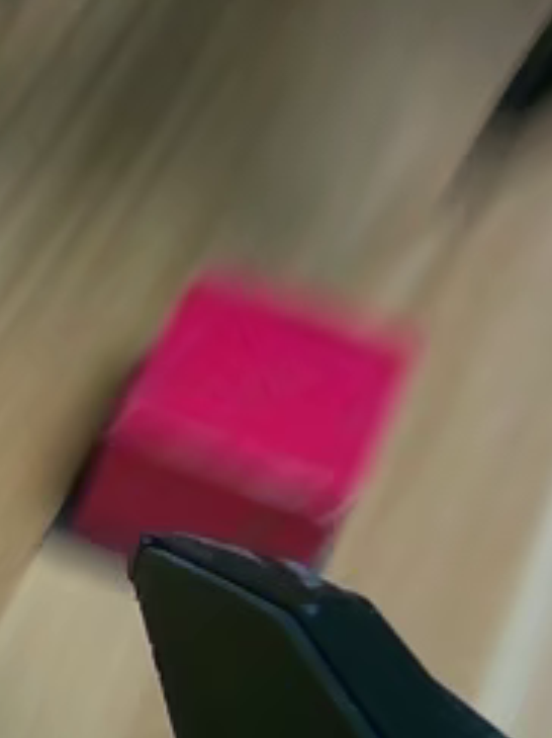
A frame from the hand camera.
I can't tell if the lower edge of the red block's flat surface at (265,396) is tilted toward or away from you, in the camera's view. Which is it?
toward
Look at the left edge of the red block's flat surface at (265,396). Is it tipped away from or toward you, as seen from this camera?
toward
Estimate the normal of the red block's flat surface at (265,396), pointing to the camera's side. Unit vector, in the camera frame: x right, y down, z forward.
[0.29, -0.59, -0.75]
